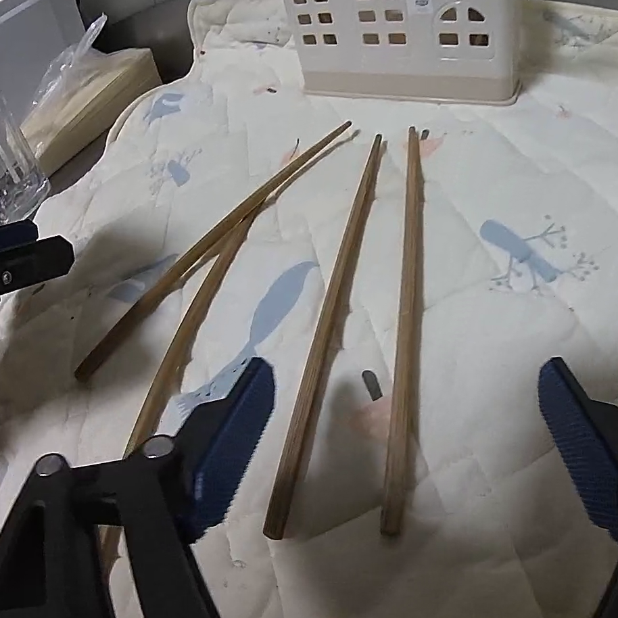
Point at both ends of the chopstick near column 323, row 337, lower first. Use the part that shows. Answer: column 275, row 540 and column 382, row 135
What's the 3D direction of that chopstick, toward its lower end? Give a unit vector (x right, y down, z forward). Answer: [-0.25, 0.80, -0.54]
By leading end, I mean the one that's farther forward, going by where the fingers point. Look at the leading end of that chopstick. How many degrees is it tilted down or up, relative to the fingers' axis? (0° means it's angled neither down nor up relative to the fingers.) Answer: 32 degrees up
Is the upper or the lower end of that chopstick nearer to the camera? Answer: lower
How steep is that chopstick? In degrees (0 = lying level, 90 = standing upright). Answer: 0 degrees
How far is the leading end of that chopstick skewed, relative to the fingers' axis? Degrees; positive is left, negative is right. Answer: -8
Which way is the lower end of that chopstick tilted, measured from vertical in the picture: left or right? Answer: left
